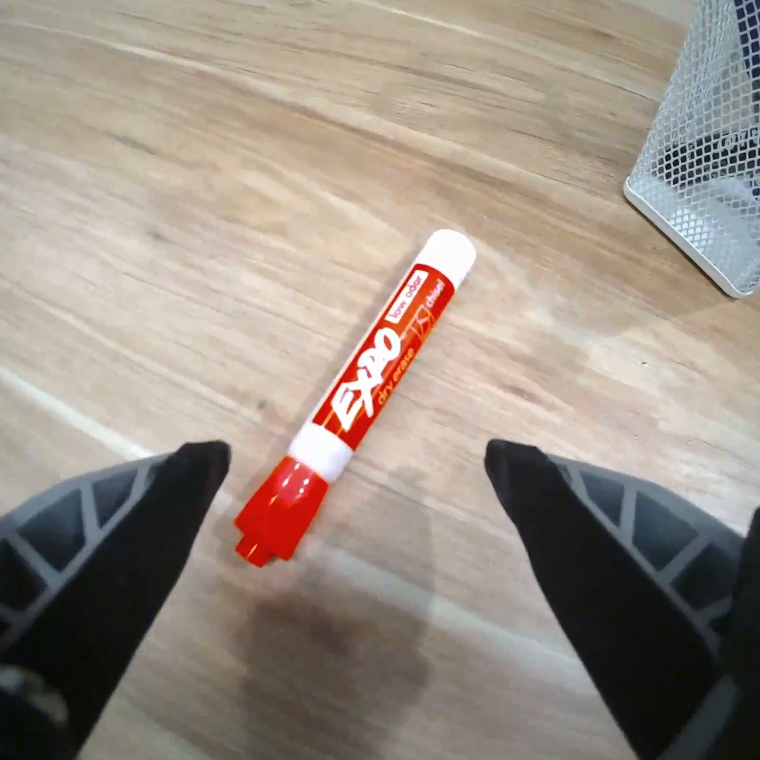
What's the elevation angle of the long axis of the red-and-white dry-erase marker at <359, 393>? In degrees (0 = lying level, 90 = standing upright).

3 degrees.

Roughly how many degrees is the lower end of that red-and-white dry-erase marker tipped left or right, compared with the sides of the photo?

Left by 34 degrees.

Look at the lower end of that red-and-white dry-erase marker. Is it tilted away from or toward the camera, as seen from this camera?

Toward.

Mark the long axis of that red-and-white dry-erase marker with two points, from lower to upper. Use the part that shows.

<247, 561> and <463, 235>

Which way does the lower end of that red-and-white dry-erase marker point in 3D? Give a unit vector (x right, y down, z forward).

(-0.52, 0.80, -0.28)

